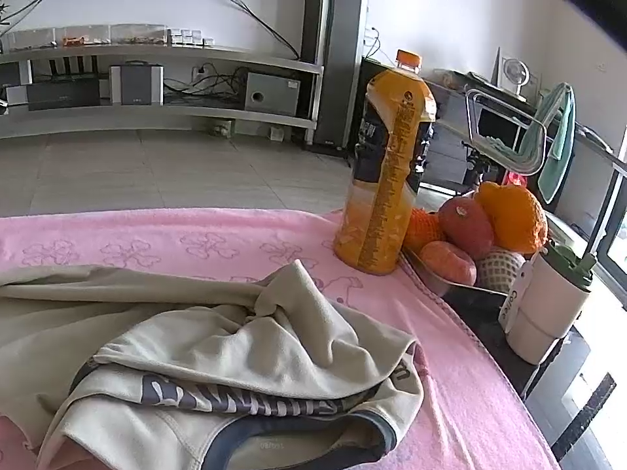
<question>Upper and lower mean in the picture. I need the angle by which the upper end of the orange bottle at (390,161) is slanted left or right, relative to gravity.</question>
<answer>left by 2°</answer>
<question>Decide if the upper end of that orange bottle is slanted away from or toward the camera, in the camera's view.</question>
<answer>toward</answer>
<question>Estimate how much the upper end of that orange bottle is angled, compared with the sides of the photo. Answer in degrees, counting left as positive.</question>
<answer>-12</answer>
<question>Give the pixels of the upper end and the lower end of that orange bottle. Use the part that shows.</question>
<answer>(409,52) and (363,271)</answer>
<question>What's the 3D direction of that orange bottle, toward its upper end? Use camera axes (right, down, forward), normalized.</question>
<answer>(0.22, -0.90, -0.37)</answer>
